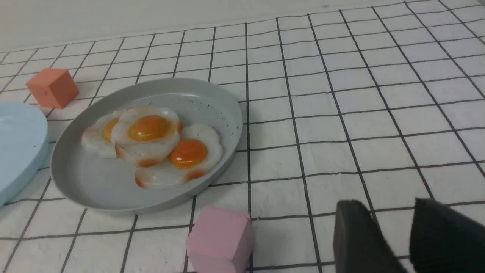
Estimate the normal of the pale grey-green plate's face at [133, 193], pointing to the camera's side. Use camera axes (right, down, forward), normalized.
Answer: (-0.14, -0.68, -0.72)
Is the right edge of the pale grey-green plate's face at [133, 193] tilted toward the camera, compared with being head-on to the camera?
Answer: Yes
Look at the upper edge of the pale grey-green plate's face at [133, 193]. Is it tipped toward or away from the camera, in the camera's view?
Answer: Away from the camera
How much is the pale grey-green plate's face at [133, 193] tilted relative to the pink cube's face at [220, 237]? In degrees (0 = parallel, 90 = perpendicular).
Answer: 2 degrees
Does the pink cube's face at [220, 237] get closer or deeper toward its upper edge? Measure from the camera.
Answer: Deeper
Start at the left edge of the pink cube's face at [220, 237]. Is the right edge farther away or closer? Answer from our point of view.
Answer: Closer
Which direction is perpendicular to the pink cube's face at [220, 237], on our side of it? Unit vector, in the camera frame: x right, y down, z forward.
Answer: (-0.15, -0.70, -0.70)
